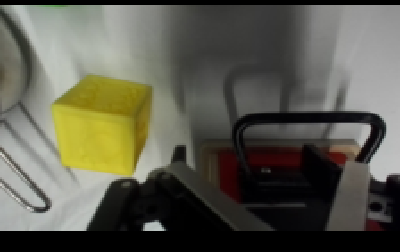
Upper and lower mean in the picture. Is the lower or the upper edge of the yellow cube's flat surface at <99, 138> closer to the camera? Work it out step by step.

Normal (right, down, forward): [0.00, 0.54, -0.84]
Result: The upper edge

